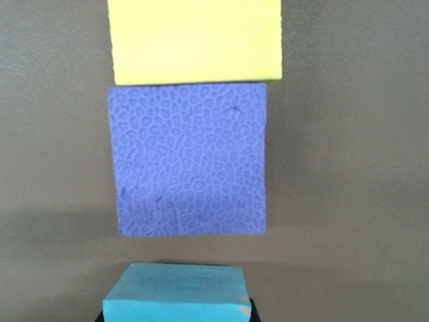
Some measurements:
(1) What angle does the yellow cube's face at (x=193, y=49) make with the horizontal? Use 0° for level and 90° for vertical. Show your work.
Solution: Normal (right, down, forward): (0.00, 0.10, -0.99)
Up: (0.02, 0.10, -0.99)
Result: 1 degree.
